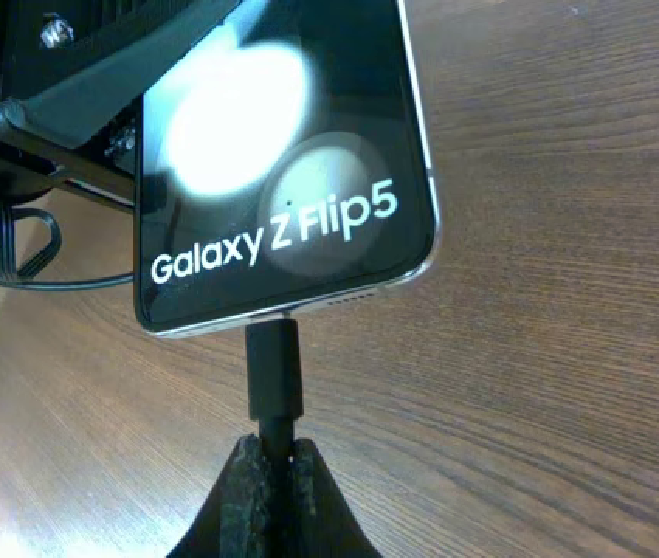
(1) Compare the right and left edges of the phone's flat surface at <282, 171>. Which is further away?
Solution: The left edge
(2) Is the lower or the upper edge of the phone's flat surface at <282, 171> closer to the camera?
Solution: The lower edge
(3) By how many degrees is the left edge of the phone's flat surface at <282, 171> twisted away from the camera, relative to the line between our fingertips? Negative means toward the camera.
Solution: 31
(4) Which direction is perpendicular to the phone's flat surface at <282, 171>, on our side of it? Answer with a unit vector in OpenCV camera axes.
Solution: x=-0.44, y=-0.16, z=-0.88
